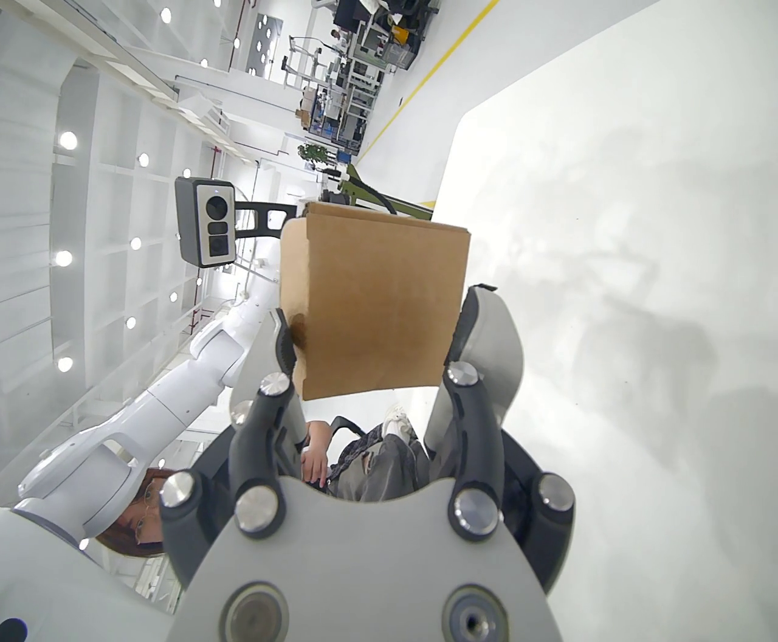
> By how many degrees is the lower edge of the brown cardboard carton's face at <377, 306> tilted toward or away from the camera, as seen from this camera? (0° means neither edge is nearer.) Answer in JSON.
{"direction": "away", "degrees": 16}
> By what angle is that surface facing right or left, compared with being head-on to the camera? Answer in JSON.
{"direction": "right", "degrees": 19}
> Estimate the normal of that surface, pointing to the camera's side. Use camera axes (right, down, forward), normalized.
[0.36, 0.30, -0.88]
